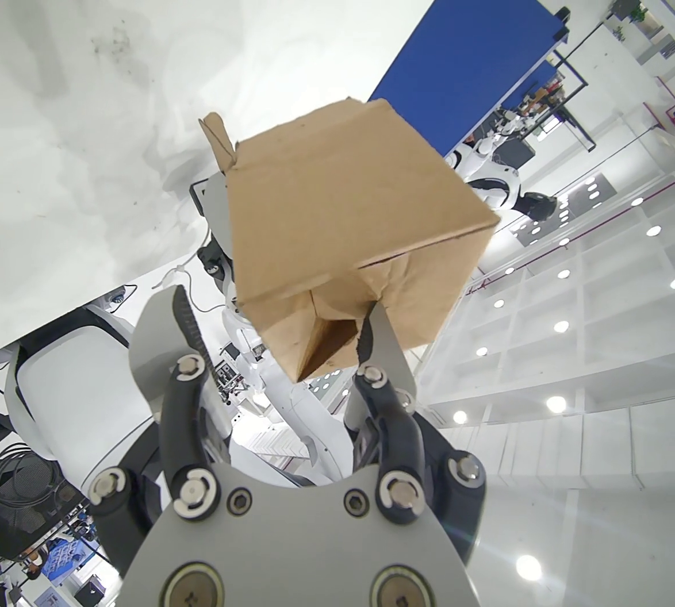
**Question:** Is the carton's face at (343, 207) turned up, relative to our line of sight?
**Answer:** Yes

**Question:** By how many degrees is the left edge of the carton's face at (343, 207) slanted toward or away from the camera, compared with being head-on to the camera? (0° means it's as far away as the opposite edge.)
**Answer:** 8 degrees away

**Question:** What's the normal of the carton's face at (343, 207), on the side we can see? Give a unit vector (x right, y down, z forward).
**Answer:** (-0.10, -0.47, -0.88)

